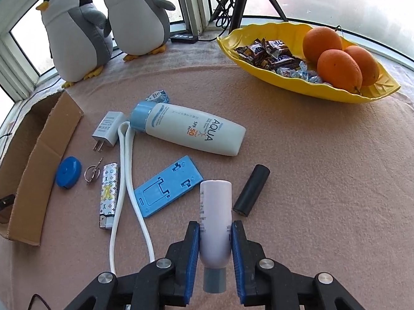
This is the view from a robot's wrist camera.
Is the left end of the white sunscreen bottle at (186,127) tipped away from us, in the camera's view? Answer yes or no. Yes
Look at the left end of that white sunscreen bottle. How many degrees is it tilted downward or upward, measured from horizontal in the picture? 14° up
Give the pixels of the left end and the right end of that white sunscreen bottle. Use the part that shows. (130,114) and (242,143)
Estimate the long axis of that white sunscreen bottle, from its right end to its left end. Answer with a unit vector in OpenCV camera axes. (-0.93, -0.29, 0.24)
